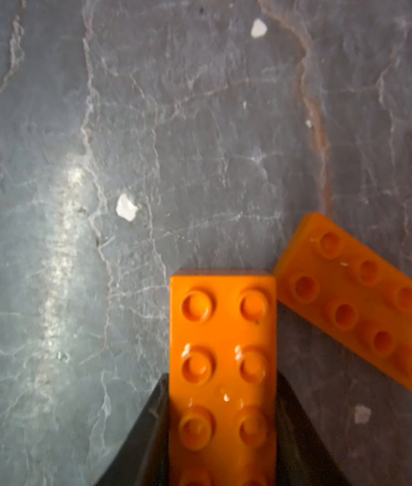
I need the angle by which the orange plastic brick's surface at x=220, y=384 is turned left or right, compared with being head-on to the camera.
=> 0 degrees
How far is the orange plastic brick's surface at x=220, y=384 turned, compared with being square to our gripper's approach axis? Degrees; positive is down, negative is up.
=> -32
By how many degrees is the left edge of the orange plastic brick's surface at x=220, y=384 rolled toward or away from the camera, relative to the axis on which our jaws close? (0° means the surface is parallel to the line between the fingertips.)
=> Away by 2 degrees
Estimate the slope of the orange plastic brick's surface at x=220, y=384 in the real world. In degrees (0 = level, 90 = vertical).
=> 8 degrees
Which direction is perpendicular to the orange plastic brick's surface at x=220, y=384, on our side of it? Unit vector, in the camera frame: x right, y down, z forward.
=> [-0.06, -0.06, -1.00]
